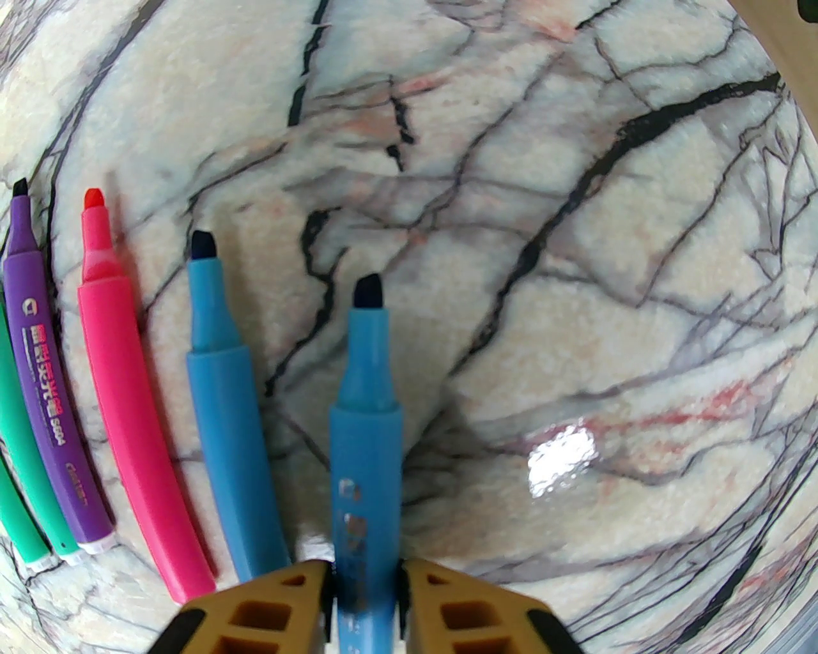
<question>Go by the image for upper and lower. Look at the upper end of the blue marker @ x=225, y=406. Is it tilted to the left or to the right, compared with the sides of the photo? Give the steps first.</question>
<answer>Ends: upper x=200, y=230; lower x=268, y=577
Result: Left.</answer>
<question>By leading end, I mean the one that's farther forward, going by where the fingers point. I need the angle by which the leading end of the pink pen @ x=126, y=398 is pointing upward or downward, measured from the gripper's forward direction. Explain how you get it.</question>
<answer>Ends: upper x=95, y=188; lower x=200, y=597
Axis, lower to upper (right, down, forward): x=-0.17, y=-0.98, z=-0.11
Fingers: x=-0.08, y=-0.45, z=0.89
Result: 68° up.</answer>
